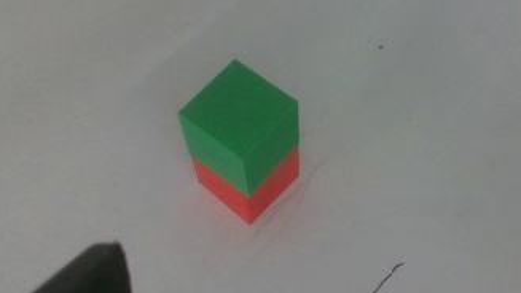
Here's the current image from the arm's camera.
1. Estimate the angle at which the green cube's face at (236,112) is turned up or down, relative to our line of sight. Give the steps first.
Normal (right, down, forward): [-0.05, -0.39, -0.92]
Result: up by 25 degrees
